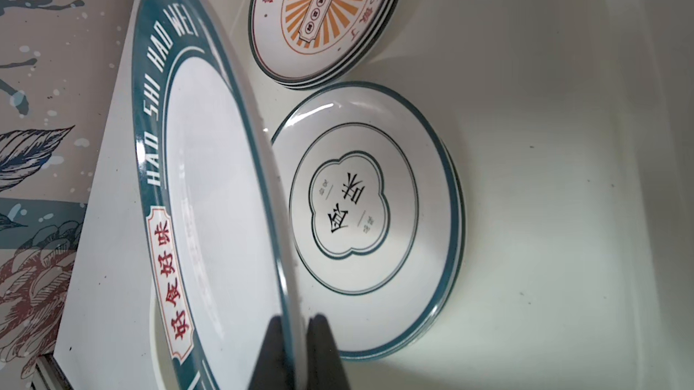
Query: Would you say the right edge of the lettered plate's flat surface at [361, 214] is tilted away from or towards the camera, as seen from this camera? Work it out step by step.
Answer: Normal (right, down, forward): (-0.63, -0.07, -0.78)
Result: towards the camera
